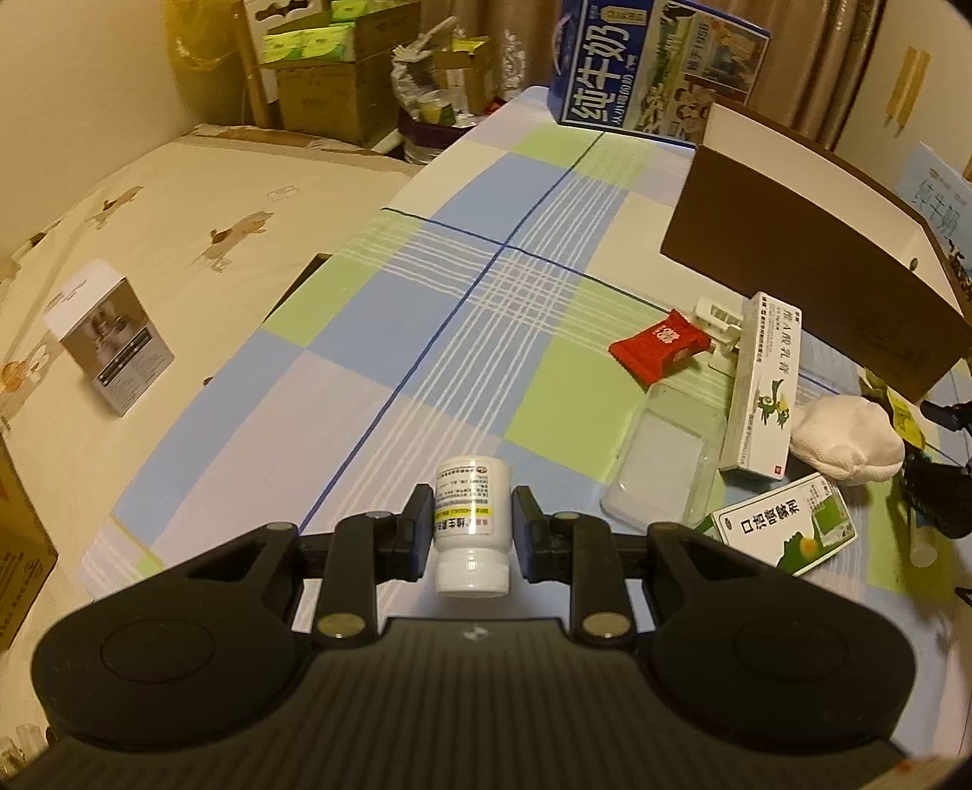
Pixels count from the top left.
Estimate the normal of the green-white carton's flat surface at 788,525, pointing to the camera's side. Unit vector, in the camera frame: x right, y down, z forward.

[0.09, -0.59, -0.80]

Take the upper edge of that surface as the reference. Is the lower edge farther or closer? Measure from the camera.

closer

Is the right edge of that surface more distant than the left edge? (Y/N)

Y

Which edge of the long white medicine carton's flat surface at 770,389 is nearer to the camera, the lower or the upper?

the lower edge

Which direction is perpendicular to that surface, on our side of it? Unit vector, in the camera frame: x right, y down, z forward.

[-0.05, -0.24, -0.97]

